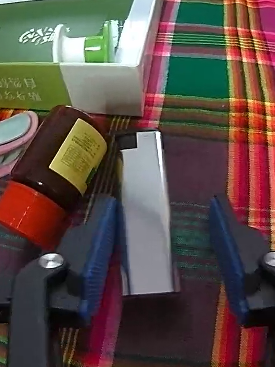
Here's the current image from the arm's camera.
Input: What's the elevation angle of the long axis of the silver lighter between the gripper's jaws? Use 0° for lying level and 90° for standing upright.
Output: 3 deg
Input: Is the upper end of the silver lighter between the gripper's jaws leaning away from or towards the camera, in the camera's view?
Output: away from the camera
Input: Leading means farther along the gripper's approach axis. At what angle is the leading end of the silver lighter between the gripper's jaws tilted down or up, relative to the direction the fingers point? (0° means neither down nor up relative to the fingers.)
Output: 40 deg up
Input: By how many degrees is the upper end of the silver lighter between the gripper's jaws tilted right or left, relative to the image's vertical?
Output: 3 deg left
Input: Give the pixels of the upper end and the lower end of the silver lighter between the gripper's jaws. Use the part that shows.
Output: <141, 130> and <150, 295>
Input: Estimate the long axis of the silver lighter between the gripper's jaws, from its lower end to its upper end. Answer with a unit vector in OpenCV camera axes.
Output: [-0.04, -0.91, 0.41]
